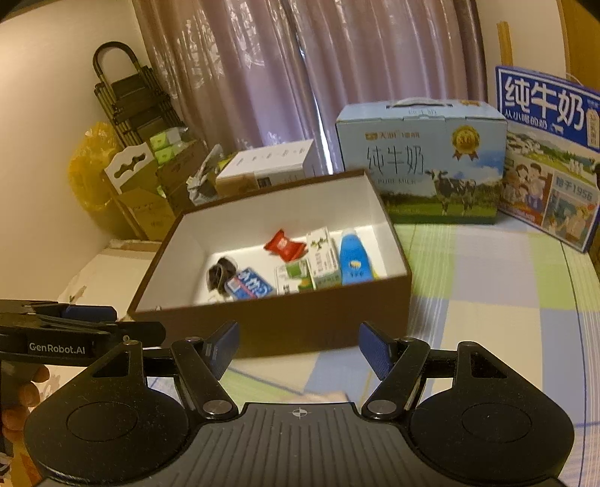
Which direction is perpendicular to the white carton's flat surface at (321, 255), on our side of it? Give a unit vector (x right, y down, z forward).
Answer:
[-0.35, -0.79, -0.50]
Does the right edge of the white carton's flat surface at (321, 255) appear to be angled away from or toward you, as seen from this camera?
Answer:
toward
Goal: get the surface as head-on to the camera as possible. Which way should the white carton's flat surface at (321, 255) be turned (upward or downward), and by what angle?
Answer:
turn it 54° down
